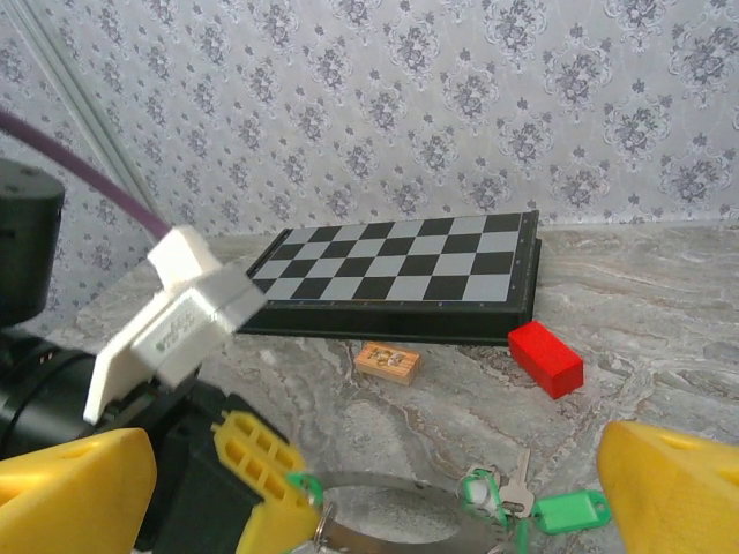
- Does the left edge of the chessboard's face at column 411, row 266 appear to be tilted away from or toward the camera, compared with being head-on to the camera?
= Away
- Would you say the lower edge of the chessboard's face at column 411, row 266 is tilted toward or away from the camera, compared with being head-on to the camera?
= Toward
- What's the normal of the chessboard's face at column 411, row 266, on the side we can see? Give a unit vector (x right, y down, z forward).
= (-0.28, -0.80, -0.54)
